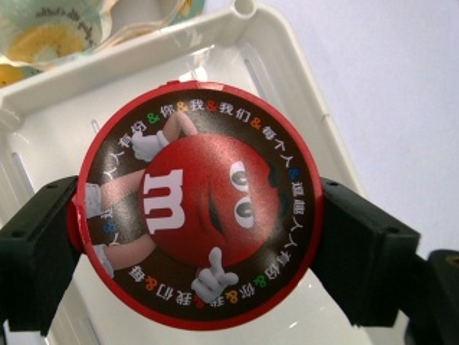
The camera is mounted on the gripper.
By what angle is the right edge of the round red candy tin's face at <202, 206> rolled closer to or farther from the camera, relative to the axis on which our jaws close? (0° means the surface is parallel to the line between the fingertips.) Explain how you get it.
Normal (right, down, forward): (0.19, -0.03, -0.98)
Line between the fingertips: (0.98, 0.01, 0.22)
Result: 1 degree closer
